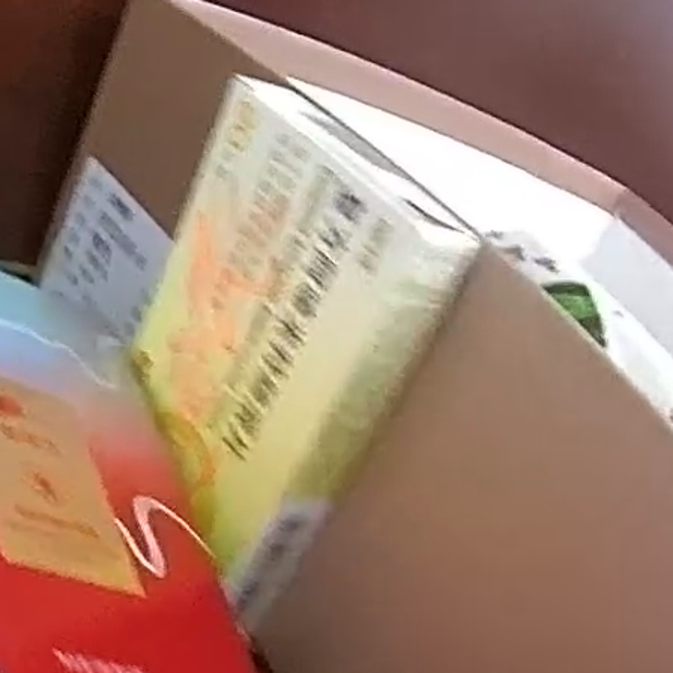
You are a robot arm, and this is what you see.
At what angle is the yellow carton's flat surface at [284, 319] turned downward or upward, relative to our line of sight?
4° upward

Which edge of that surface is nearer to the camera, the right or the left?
The right edge

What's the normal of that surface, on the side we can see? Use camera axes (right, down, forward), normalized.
x=-0.68, y=-0.04, z=-0.73

